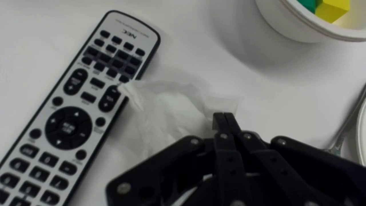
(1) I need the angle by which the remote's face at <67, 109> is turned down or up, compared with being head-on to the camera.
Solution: 13 degrees up
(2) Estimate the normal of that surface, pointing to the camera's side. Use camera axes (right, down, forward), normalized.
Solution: x=0.21, y=-0.23, z=-0.95
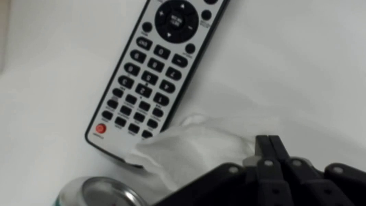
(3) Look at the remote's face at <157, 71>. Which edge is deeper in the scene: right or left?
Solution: left
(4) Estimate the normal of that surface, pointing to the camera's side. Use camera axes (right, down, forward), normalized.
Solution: x=-0.18, y=-0.03, z=-0.98
